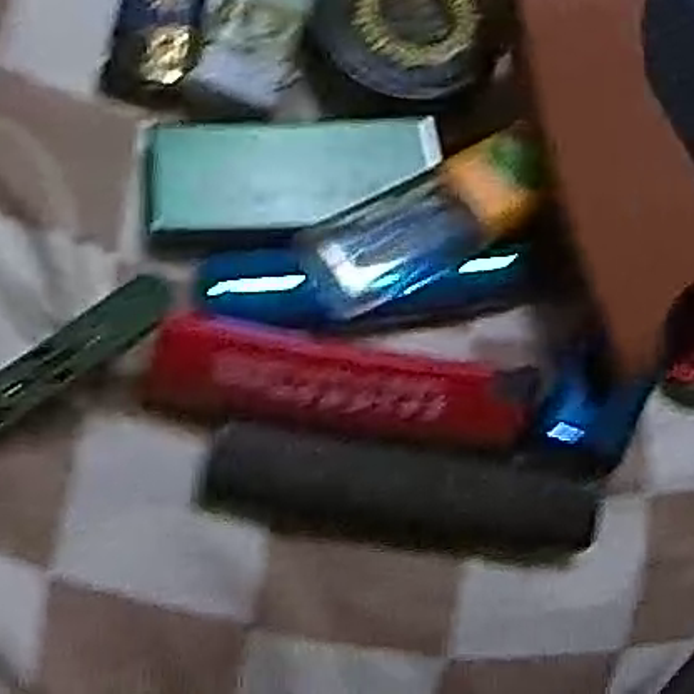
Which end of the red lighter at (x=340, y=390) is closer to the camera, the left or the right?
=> Left.
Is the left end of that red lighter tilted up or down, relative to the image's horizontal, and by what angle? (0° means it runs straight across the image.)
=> Up by 10°.
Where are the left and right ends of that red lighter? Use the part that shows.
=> (x=151, y=350) and (x=532, y=415)
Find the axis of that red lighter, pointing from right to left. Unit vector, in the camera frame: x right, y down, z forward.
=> (-0.97, -0.20, -0.14)
